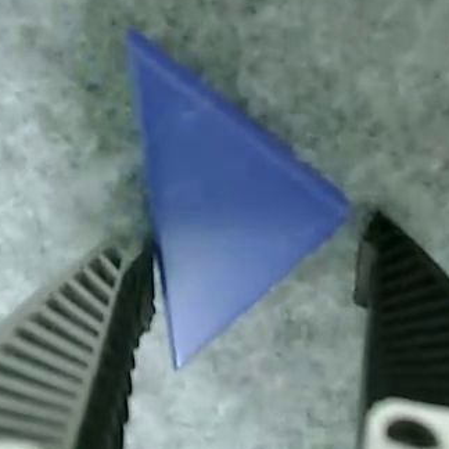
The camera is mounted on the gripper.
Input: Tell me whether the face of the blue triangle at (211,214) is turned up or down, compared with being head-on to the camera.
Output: down
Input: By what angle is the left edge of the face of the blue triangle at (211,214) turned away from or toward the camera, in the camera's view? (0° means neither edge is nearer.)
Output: 1 deg away
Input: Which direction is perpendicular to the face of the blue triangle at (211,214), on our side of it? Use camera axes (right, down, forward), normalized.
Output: x=0.00, y=0.49, z=-0.87
